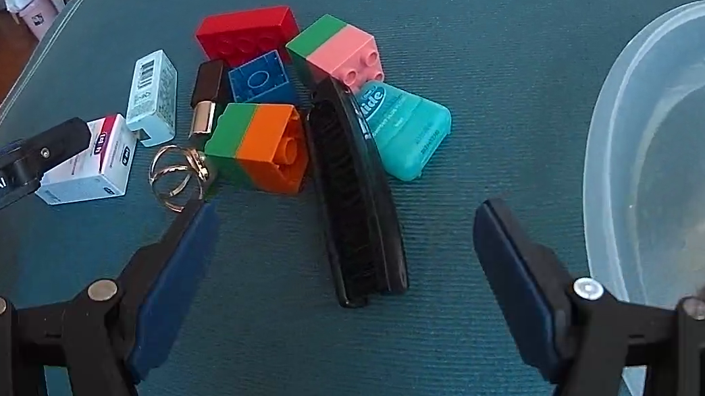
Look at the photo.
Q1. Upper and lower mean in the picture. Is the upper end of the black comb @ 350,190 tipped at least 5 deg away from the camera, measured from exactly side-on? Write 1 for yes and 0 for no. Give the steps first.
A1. Ends: upper 324,77; lower 377,302
Axis, lower to upper (right, down, forward): [-0.21, -0.90, 0.37]
Result: 1

